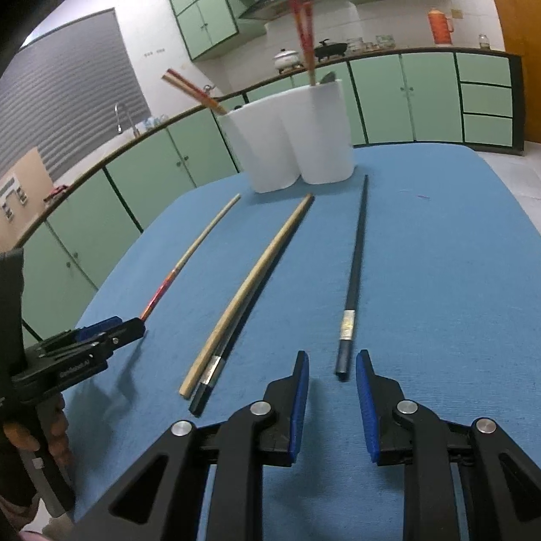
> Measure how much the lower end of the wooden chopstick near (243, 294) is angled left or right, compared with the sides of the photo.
33 degrees left
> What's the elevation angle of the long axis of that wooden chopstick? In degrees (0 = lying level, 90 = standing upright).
1 degree
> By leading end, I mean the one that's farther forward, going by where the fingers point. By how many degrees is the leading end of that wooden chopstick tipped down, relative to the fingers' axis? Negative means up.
-37
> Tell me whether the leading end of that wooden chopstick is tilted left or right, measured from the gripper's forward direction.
Right
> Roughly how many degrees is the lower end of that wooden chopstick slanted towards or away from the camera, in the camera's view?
33 degrees towards
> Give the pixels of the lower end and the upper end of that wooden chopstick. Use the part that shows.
(183, 397) and (312, 195)
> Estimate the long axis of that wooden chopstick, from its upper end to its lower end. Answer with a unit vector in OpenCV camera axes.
x=-0.45, y=0.70, z=-0.56
